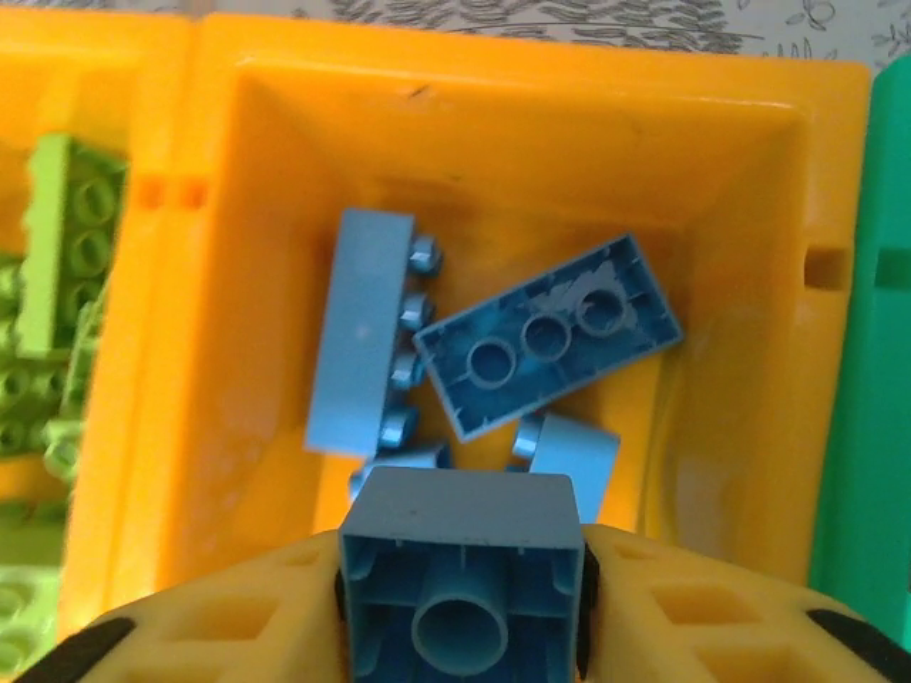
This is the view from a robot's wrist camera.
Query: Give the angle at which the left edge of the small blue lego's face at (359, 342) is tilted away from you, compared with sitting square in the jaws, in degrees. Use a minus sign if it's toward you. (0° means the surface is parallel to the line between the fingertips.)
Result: 7
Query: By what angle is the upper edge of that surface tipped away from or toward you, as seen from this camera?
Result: 2 degrees away
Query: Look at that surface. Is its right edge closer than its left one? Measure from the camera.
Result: yes
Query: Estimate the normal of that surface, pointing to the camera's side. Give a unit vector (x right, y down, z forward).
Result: x=-0.13, y=-0.04, z=-0.99
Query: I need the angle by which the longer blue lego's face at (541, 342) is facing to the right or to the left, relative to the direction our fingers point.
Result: 8 degrees left
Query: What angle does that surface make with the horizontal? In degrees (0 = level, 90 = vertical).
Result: 0 degrees
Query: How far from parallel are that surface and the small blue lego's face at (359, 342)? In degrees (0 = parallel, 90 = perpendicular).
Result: 0 degrees
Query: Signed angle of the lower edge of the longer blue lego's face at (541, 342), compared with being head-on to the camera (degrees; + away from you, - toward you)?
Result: -2
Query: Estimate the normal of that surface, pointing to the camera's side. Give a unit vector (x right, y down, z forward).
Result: x=-0.13, y=-0.04, z=-0.99
